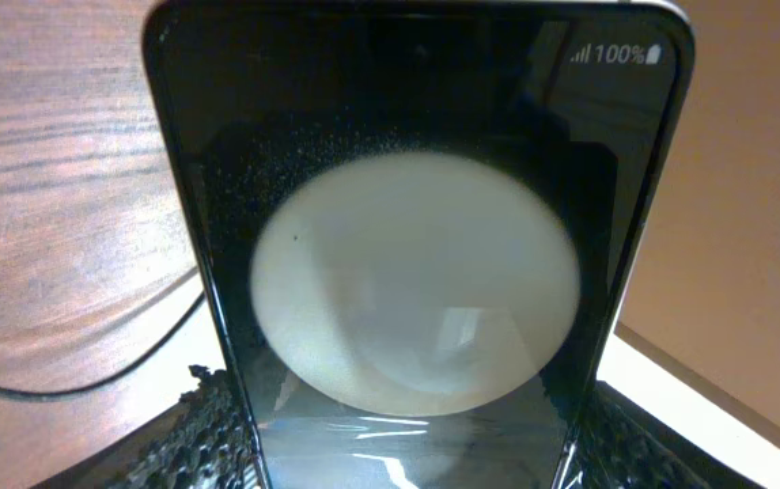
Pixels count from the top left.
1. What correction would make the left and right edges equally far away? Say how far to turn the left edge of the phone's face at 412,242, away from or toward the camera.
Turn it 1 degree toward the camera.
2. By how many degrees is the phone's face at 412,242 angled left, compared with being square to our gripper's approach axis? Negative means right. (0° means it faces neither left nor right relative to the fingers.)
-1
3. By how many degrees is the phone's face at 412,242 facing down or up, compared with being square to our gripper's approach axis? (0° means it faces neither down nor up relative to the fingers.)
0 degrees.
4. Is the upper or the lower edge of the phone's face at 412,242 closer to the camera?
Upper.
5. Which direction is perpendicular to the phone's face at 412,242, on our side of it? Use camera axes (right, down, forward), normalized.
x=-0.05, y=0.45, z=-0.89
